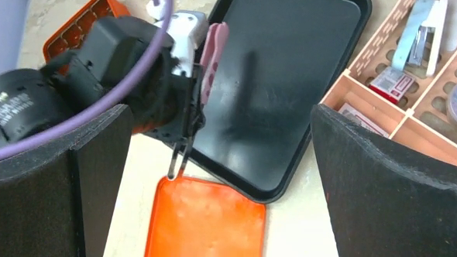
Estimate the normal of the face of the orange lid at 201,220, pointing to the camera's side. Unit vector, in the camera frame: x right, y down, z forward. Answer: [-0.40, -0.10, -0.91]
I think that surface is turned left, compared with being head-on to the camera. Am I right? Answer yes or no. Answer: yes
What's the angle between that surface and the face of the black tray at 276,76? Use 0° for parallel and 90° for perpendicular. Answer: 1°
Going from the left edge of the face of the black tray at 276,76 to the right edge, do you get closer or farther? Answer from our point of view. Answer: closer
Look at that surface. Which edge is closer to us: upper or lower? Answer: the lower edge
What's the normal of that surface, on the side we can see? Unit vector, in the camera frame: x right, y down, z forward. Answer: [-0.39, -0.11, -0.91]
